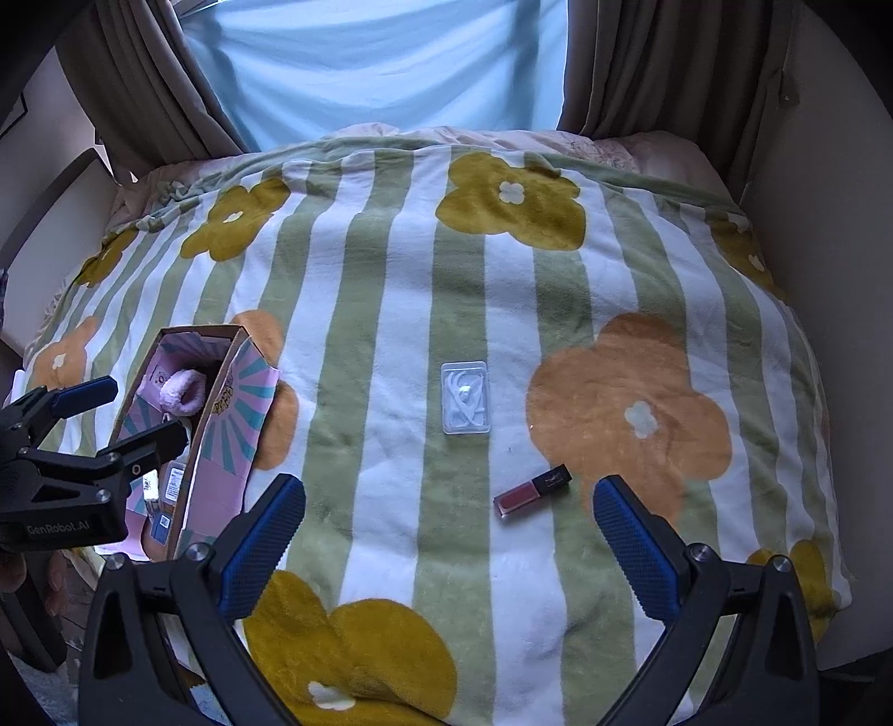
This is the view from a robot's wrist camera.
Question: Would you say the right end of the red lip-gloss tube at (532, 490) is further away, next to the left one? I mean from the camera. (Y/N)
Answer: Y

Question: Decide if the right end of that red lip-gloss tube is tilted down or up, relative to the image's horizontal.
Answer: up

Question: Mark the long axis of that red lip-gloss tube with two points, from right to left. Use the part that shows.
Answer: (568, 472) and (495, 508)

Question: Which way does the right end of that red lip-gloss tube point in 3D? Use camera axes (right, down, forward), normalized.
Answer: (0.91, -0.40, 0.07)

